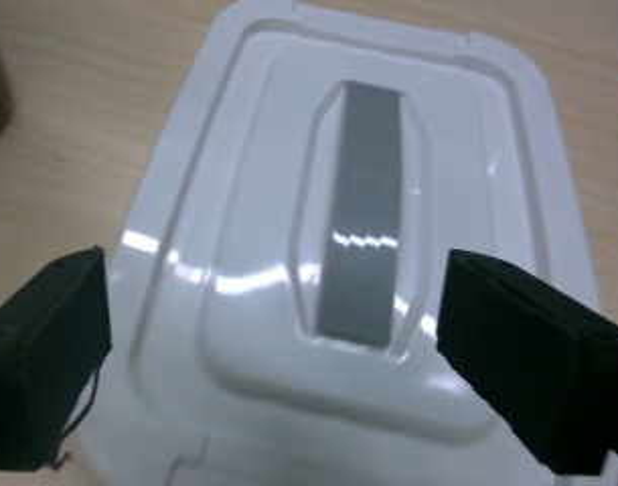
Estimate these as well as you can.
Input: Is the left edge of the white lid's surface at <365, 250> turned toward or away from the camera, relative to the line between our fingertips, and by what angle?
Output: Toward by 3°
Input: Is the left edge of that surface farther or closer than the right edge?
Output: Closer
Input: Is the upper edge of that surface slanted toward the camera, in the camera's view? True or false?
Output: False
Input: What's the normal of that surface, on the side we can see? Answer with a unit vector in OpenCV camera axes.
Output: (0.20, -0.54, -0.82)
